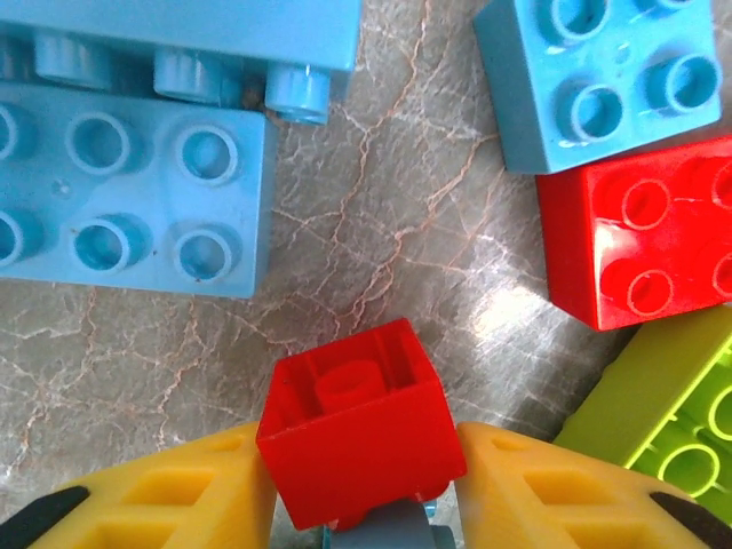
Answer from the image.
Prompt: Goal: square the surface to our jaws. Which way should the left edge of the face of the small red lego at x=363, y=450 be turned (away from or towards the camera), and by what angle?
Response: turn it away from the camera by 5 degrees

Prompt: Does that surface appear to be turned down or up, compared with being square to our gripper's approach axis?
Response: up

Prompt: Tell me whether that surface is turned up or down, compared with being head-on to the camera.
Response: down

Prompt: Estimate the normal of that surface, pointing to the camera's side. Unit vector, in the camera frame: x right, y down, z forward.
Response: (0.08, 0.20, -0.98)

